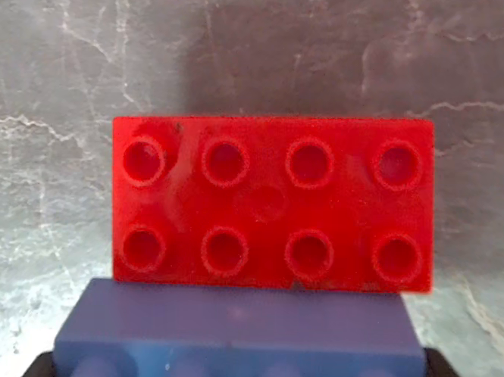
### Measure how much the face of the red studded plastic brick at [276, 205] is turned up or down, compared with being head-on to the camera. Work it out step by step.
Normal (right, down, forward): (-0.08, 0.18, -0.98)
Result: 12 degrees down.

